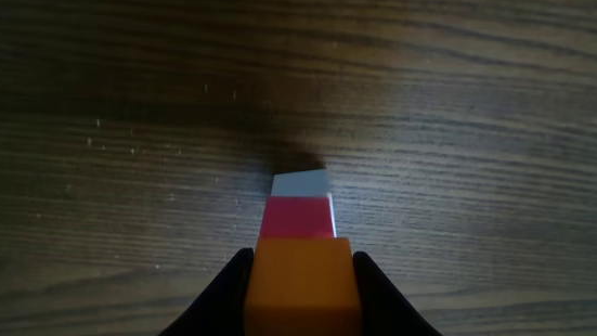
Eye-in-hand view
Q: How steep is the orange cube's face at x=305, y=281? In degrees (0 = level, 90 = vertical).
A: 84 degrees
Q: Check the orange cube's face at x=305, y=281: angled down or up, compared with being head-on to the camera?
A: up
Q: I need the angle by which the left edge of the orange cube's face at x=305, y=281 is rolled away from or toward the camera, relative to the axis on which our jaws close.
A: 2 degrees toward
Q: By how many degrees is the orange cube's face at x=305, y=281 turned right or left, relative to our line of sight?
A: 3 degrees right
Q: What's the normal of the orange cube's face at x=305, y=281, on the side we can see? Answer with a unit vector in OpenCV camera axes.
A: x=0.03, y=-0.90, z=-0.44
